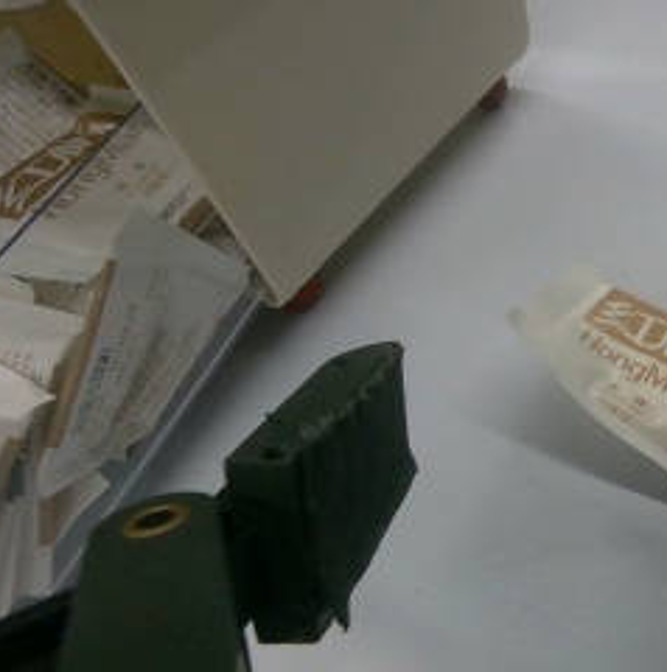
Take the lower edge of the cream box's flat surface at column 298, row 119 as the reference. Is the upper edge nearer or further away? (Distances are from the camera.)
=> nearer
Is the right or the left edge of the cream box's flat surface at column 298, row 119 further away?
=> the right edge
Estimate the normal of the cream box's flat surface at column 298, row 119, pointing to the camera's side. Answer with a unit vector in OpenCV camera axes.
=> (0.72, 0.29, -0.64)
